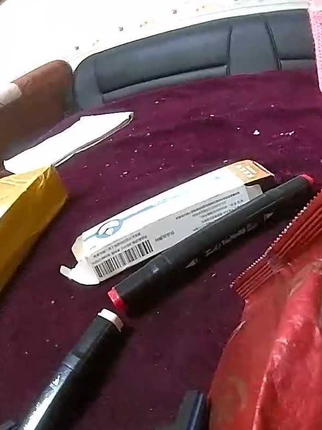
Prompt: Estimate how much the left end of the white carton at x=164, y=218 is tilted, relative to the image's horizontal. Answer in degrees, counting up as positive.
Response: -28

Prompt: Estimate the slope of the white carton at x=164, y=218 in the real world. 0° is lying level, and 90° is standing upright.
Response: 1 degree

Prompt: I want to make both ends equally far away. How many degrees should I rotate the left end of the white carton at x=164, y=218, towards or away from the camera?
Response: Turn it 7 degrees away from the camera

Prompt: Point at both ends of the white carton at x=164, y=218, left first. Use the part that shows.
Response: x=64, y=278 and x=270, y=168

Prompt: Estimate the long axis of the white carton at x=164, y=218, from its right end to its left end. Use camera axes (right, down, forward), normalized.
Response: x=-0.88, y=0.46, z=-0.11

